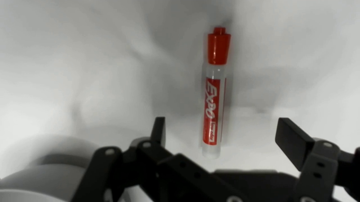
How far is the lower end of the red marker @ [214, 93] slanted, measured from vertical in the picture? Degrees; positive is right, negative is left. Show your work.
Ends: lower [209, 158]; upper [220, 27]
Result: -5
